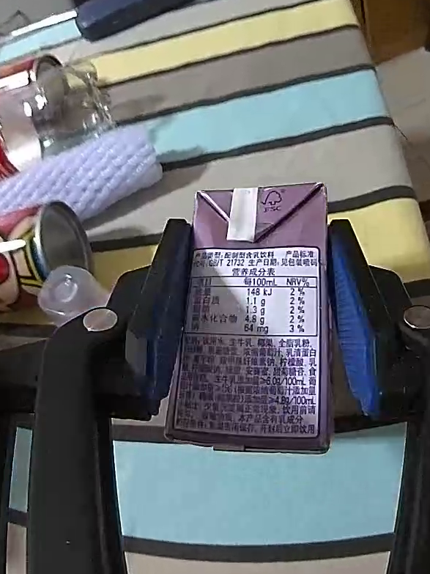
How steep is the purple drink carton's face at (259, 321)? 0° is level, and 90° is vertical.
10°

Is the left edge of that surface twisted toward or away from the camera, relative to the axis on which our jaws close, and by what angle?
Away by 7°

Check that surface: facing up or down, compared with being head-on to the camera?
Up

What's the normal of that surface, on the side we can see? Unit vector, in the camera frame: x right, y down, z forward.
(-0.19, -0.32, -0.93)

